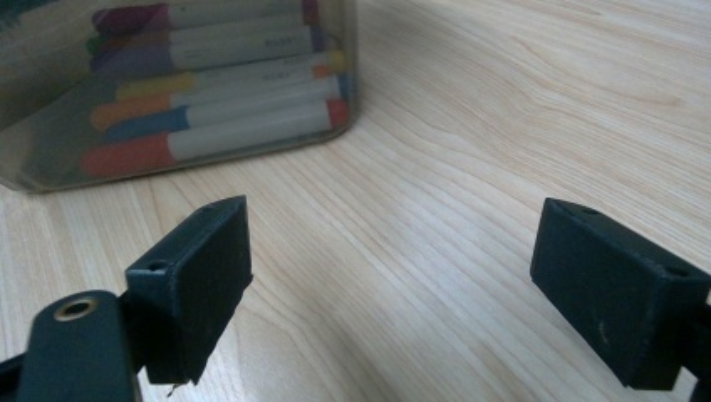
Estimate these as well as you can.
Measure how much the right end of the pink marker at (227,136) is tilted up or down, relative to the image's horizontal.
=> up by 13 degrees
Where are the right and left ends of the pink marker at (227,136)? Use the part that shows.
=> (348,109) and (82,169)
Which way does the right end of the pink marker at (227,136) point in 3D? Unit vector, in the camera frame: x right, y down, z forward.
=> (0.98, -0.22, 0.01)
